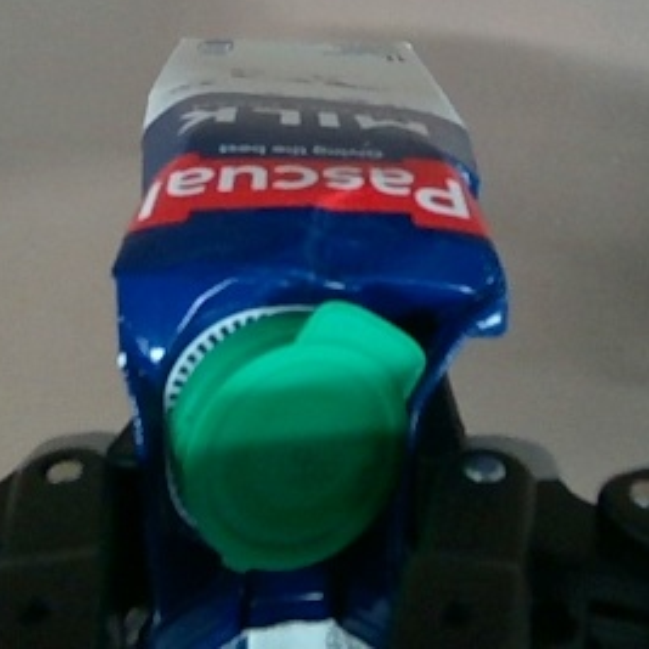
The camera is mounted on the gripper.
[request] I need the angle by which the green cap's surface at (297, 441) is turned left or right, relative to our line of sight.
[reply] 8 deg right
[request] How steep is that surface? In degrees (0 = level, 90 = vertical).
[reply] 12 deg
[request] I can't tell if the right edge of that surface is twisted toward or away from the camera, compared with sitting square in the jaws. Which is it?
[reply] away
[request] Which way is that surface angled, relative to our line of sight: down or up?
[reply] down
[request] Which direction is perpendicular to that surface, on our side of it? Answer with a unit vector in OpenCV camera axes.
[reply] (0.15, 0.31, -0.94)
